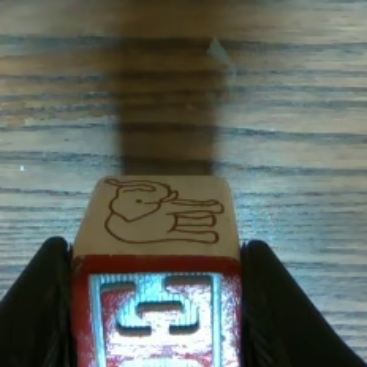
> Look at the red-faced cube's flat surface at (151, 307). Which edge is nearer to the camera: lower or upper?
Upper
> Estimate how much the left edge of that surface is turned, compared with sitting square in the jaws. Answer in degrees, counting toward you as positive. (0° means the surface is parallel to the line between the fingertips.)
2
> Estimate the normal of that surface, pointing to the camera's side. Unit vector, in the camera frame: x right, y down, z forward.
x=0.04, y=0.35, z=-0.94
